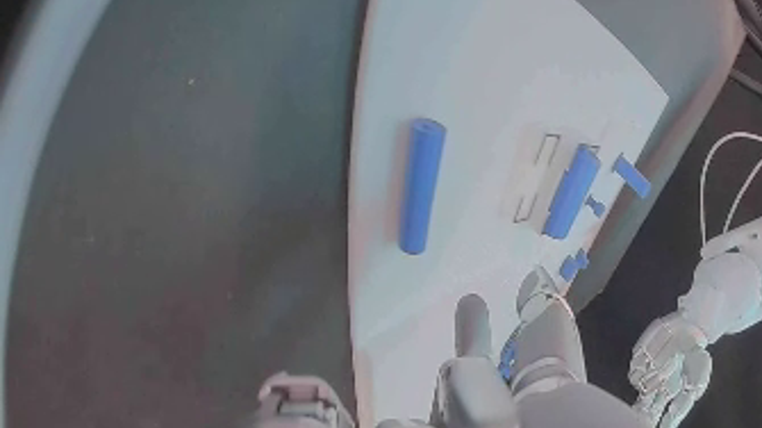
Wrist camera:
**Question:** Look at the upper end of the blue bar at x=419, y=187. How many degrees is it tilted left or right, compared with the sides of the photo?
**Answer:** 8° right

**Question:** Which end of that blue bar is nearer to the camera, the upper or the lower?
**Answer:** the upper end

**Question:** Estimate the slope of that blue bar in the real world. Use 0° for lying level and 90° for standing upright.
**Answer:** 3°

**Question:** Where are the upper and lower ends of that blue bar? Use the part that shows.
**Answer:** x=430, y=119 and x=411, y=254

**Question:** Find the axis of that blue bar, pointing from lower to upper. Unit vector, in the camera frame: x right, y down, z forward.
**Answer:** [0.05, -0.87, -0.49]

